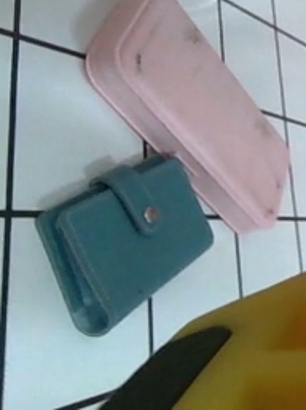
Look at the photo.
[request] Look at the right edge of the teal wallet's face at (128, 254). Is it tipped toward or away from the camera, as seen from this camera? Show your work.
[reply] Normal (right, down, forward): [0.74, -0.22, -0.63]
Result: Away.
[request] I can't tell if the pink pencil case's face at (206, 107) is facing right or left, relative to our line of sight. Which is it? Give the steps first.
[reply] Normal (right, down, forward): [0.77, -0.16, -0.62]
Result: Right.
